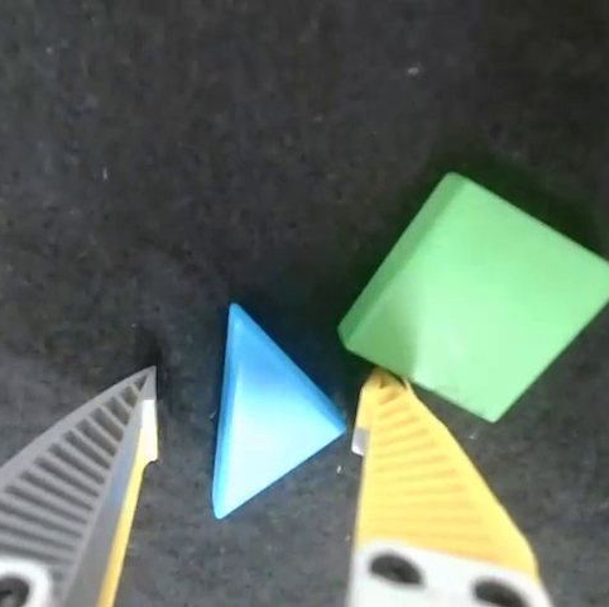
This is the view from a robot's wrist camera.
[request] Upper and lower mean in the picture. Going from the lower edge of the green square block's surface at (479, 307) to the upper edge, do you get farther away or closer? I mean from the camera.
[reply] Closer
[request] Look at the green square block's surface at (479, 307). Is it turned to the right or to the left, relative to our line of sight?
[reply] Right
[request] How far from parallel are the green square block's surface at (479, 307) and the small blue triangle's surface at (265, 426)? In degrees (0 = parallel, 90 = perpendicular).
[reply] 4°
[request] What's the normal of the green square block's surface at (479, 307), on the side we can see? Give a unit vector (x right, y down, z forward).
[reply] (0.12, 0.39, -0.91)
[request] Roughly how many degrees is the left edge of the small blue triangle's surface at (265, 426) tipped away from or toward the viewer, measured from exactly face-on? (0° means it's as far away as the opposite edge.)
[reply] Toward by 5°
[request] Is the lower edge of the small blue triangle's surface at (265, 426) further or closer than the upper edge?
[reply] Further
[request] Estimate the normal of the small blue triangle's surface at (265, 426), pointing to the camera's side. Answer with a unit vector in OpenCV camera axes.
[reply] (0.14, 0.33, -0.93)
